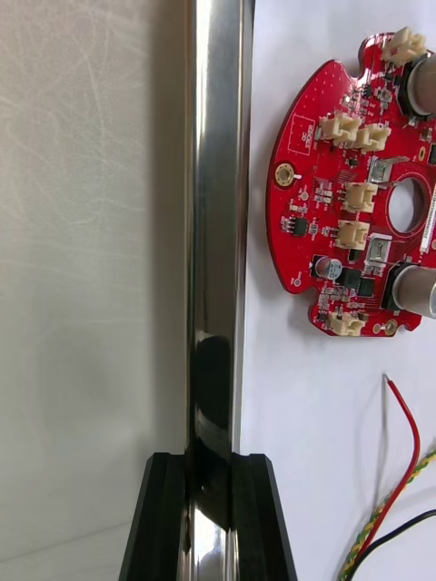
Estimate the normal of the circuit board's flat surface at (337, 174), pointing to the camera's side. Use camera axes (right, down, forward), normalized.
[0.32, 0.20, -0.93]

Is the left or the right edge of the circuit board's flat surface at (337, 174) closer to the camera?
left

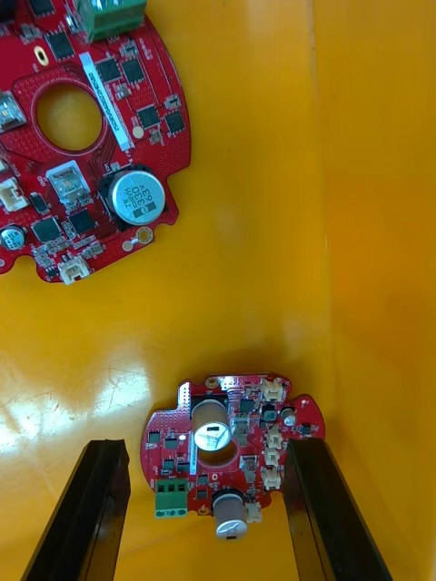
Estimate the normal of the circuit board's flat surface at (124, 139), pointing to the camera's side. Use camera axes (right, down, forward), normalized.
[0.44, 0.30, -0.85]

